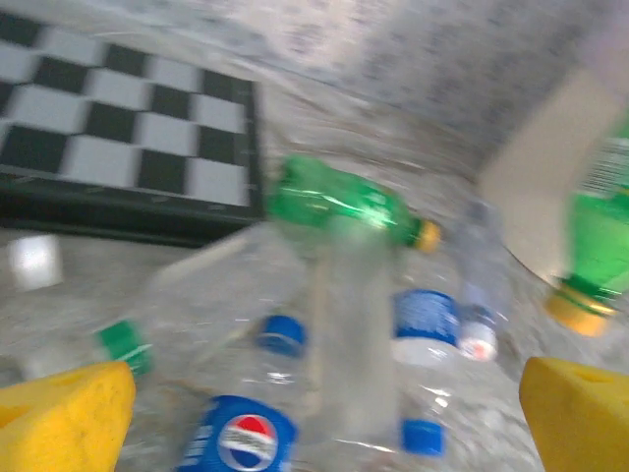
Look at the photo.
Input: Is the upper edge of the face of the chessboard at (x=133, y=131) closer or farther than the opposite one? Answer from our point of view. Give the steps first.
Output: Normal (right, down, forward): (0.40, -0.54, -0.74)
Result: Farther.
